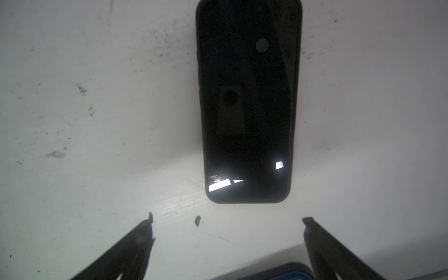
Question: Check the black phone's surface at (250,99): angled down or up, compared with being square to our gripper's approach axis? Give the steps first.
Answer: Normal (right, down, forward): (-0.02, 0.23, -0.97)
Fingers: (0.02, -0.45, 0.89)
Result: up

